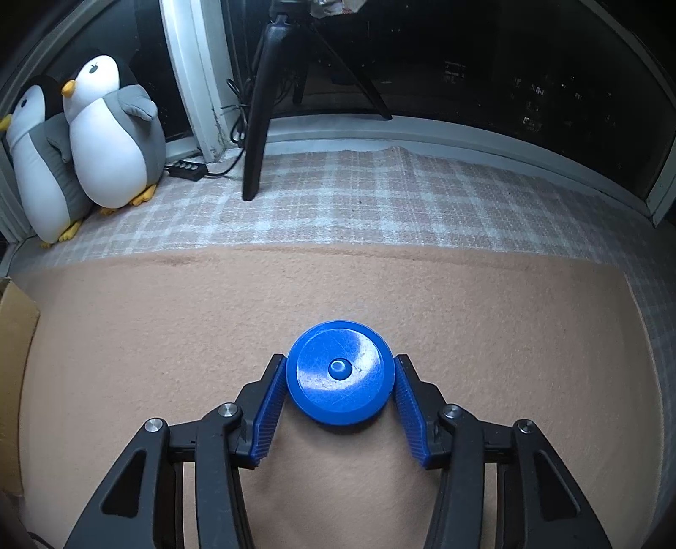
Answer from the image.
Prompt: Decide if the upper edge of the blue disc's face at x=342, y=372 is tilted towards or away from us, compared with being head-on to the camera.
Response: away

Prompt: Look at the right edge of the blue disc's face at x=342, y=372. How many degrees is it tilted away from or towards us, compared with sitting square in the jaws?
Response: 1 deg towards

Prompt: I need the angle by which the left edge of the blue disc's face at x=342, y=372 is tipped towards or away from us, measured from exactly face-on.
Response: 0 deg

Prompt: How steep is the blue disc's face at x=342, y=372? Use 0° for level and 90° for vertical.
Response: 5 deg

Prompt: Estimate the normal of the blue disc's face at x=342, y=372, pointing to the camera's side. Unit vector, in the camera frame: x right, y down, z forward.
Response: [-0.02, -0.53, -0.85]

